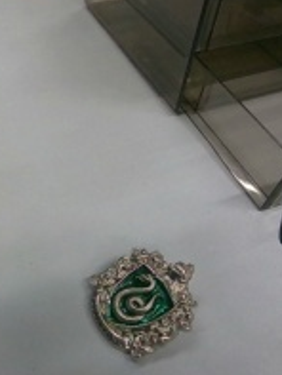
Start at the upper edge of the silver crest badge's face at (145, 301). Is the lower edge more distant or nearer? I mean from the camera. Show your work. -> Normal (right, down, forward): [-0.08, -0.44, -0.89]
Result: Nearer
